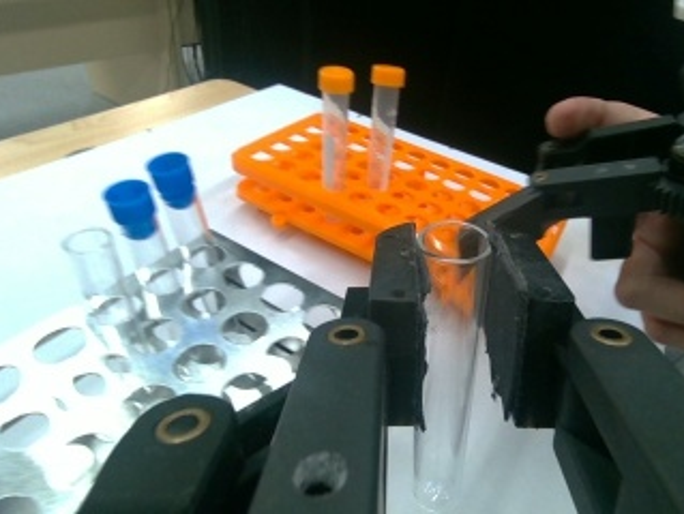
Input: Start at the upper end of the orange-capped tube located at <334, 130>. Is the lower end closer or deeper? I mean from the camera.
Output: deeper
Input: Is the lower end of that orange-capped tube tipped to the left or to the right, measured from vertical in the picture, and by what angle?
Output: to the left by 3°
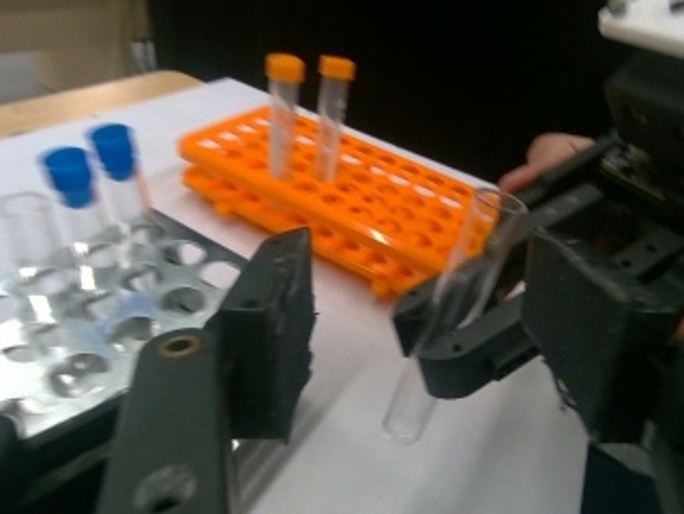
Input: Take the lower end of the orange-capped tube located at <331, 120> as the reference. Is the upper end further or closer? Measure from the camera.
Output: closer
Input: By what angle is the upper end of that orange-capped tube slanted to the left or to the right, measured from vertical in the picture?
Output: to the right by 6°
